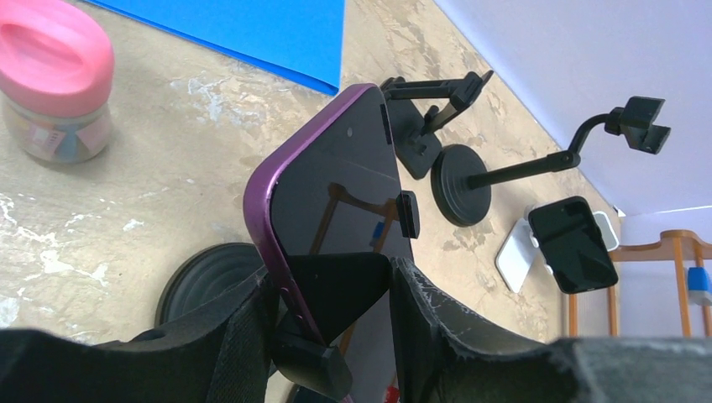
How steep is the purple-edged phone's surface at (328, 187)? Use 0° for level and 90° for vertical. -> 25°
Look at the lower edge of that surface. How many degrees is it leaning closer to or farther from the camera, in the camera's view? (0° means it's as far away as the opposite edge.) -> 2° farther
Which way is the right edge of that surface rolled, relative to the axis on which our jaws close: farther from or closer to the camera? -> farther
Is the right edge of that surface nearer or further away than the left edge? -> further away
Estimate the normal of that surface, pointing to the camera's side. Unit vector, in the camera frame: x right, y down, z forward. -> (0.86, 0.04, -0.51)
